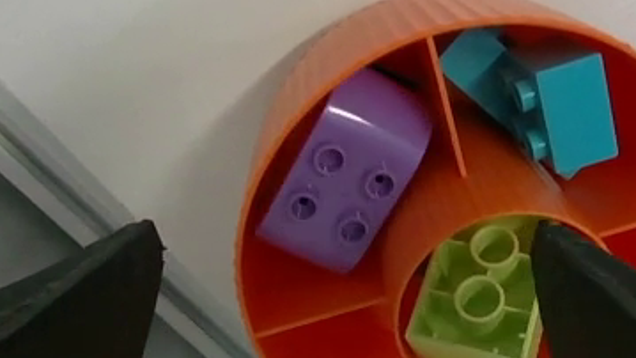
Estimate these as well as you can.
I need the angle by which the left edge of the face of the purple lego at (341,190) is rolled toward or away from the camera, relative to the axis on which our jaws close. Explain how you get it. Normal (right, down, forward): x=-0.02, y=0.39, z=-0.92
Line between the fingertips: x=1.00, y=-0.01, z=-0.08
Result: toward by 3 degrees
